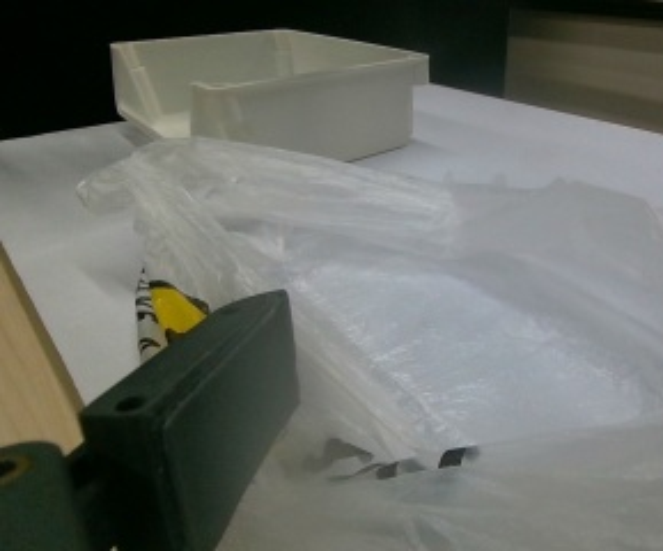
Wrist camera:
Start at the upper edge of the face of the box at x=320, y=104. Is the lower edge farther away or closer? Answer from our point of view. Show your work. Normal (right, down, forward): (0.51, 0.47, -0.72)
Result: farther away
